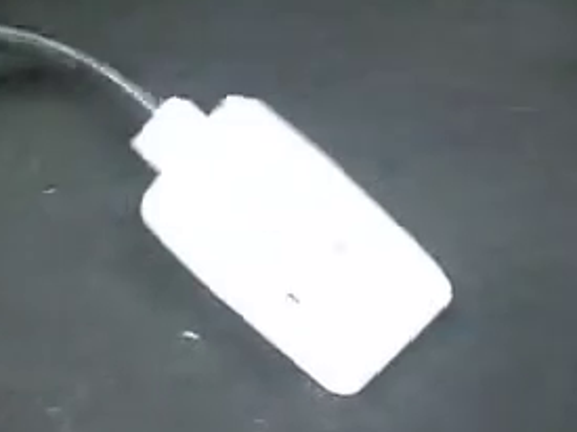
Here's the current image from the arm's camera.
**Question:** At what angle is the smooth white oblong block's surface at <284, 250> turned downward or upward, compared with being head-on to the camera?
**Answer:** down by 16 degrees

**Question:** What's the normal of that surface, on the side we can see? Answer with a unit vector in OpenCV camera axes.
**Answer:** (0.03, 0.24, -0.97)

